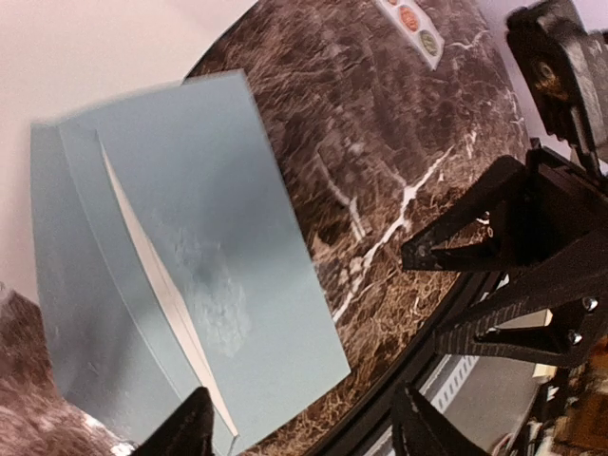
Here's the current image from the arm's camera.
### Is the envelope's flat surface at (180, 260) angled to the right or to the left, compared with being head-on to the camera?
to the right

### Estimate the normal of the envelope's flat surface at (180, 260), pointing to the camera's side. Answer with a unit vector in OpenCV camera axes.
[0.56, -0.02, -0.83]

